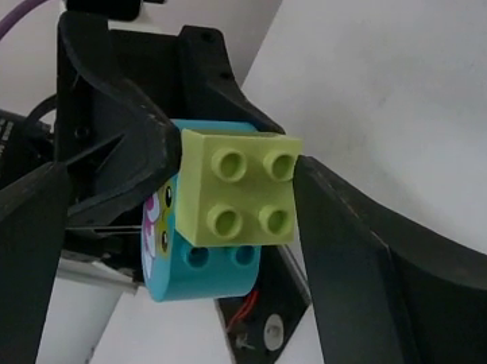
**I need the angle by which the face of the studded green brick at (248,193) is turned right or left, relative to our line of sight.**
Right by 18°

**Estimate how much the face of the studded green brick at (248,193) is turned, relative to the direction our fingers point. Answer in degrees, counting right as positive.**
16

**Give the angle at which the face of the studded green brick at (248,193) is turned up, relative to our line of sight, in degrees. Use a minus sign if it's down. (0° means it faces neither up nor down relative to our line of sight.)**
-19

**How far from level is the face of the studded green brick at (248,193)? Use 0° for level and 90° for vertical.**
86°

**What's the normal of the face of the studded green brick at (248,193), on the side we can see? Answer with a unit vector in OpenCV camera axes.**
[0.28, 0.29, -0.92]

